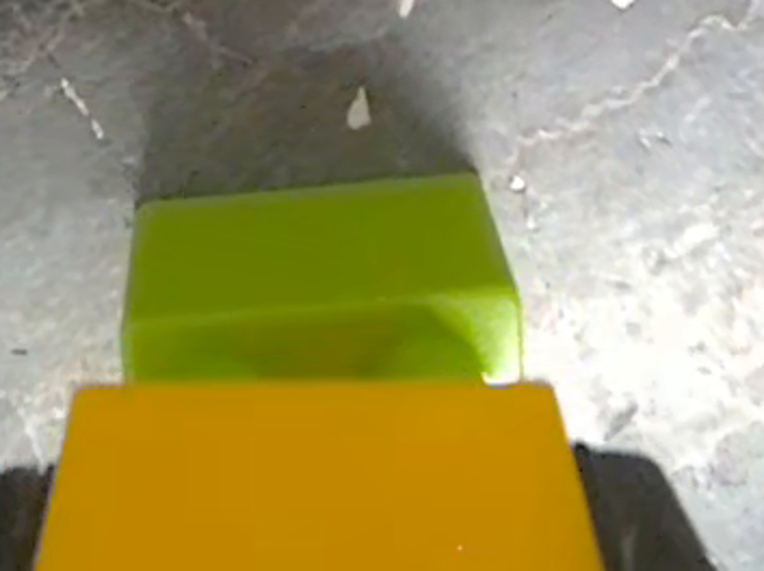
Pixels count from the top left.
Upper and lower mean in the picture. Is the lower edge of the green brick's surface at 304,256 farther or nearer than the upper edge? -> nearer
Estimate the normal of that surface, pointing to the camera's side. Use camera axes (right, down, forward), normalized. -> (-0.05, -0.84, -0.53)
